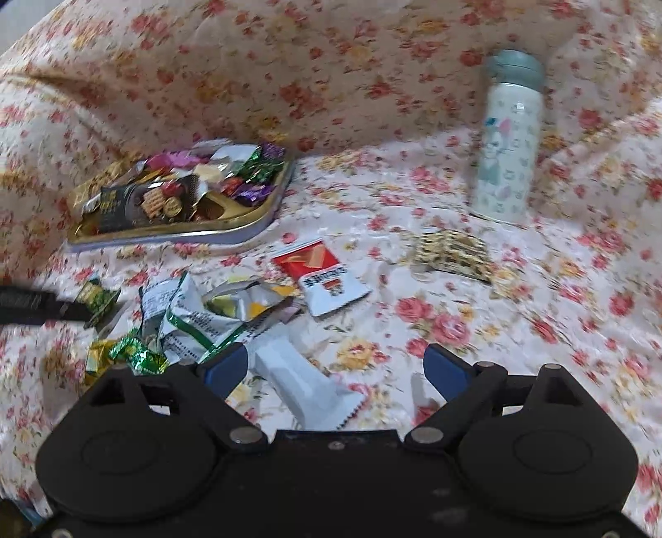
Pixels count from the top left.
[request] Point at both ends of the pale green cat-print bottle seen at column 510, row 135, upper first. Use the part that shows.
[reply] column 519, row 51 and column 494, row 220
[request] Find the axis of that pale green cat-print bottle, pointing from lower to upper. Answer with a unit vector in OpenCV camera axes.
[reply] [0.09, -0.90, -0.42]
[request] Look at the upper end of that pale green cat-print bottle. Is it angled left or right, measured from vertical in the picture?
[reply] right
